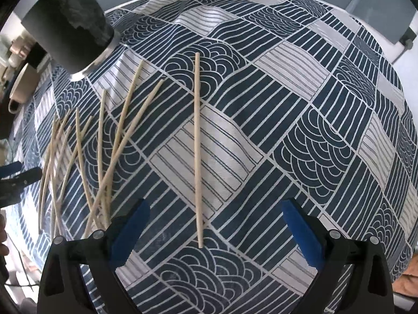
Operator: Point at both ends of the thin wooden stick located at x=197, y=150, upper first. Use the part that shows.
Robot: x=197, y=52 and x=201, y=248
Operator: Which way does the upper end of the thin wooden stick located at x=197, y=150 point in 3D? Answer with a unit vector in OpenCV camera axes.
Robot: (-0.03, -0.98, 0.21)
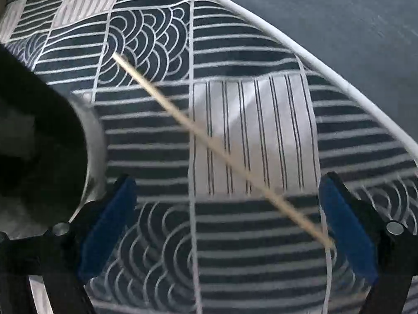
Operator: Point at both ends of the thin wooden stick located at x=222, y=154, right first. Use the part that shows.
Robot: x=335, y=247 and x=113, y=53
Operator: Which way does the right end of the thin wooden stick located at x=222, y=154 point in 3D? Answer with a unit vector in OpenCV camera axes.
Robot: (0.72, 0.65, -0.23)
